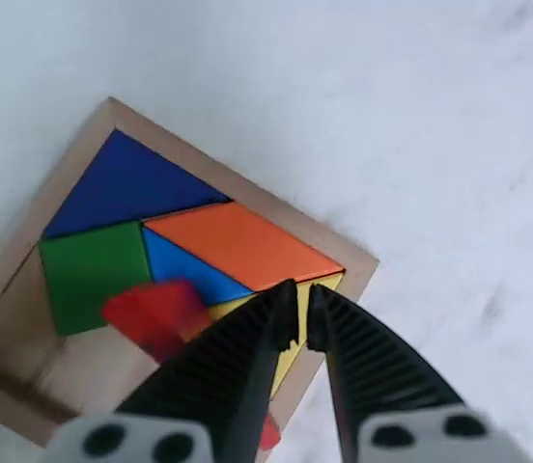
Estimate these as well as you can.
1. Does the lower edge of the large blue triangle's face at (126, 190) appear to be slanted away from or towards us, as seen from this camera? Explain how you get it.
Normal (right, down, forward): x=0.03, y=-0.09, z=-1.00
Result: Towards
